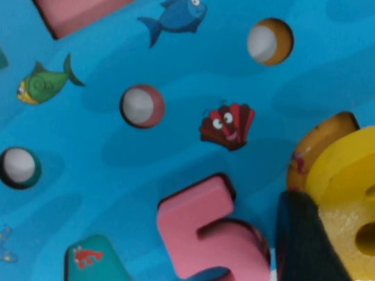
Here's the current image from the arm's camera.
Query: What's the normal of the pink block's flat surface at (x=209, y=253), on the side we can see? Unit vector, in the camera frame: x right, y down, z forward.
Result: [0.02, 0.19, -0.98]
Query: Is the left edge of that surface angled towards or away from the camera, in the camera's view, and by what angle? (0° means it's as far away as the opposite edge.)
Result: 4° towards the camera.
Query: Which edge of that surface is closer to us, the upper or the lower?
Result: The upper edge.
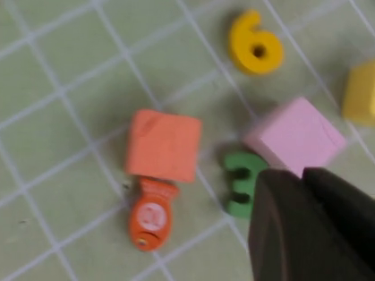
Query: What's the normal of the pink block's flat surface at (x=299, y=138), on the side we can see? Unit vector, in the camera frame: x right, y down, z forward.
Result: [0.19, -0.12, -0.97]
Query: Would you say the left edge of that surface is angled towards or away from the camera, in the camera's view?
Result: Towards the camera.
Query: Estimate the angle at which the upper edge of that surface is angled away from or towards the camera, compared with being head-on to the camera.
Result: 8° away from the camera.
